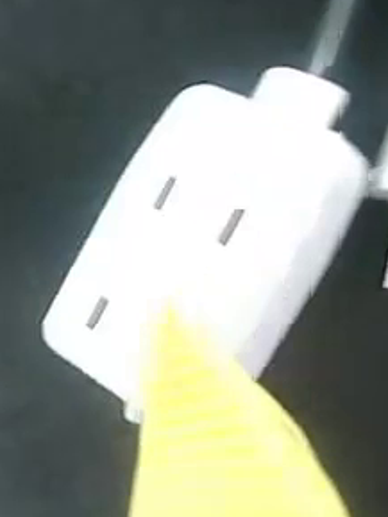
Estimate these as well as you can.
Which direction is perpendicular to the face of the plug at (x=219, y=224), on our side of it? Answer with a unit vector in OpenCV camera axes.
[0.28, -0.08, -0.96]
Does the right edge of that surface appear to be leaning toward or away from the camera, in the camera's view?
Away from the camera
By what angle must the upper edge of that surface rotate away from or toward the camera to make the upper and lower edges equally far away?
Turn it 7 degrees toward the camera
